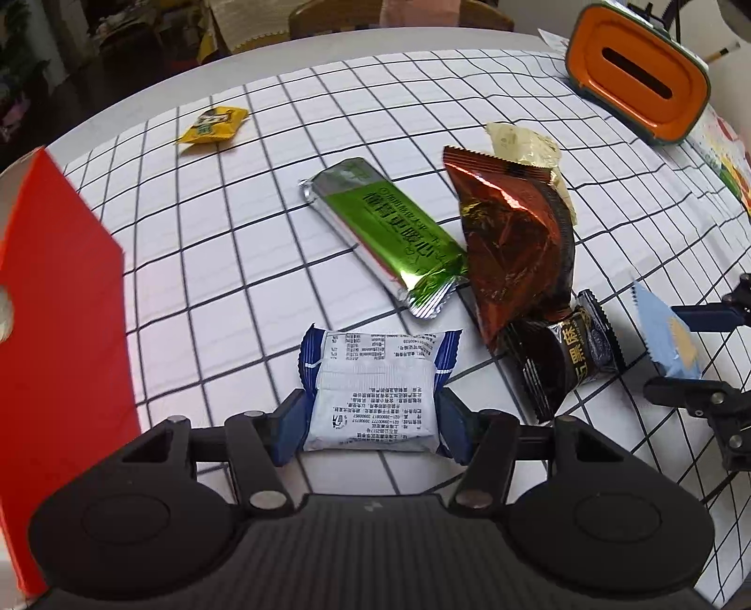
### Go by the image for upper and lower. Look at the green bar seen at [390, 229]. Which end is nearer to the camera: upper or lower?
lower

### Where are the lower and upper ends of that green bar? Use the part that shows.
[454, 300] and [323, 161]

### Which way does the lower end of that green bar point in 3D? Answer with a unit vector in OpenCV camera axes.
(0.59, 0.74, -0.31)

